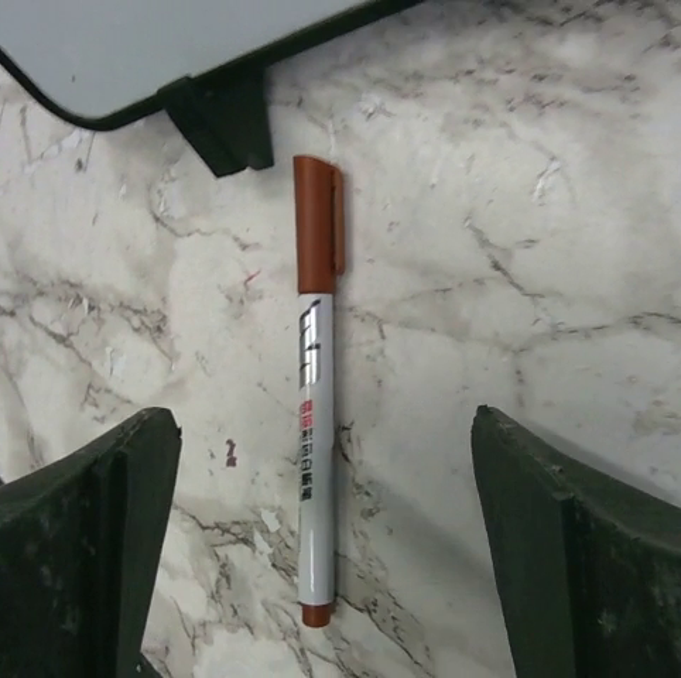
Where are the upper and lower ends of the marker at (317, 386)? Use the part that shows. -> (320, 156) and (314, 627)
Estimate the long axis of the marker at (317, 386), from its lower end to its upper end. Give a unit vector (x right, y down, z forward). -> (0.01, -1.00, 0.00)
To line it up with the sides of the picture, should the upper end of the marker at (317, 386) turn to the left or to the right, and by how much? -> turn it left by 1°
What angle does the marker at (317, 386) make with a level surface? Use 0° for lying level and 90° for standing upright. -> 0°
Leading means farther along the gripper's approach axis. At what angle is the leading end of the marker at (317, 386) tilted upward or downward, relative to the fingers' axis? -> up by 40°
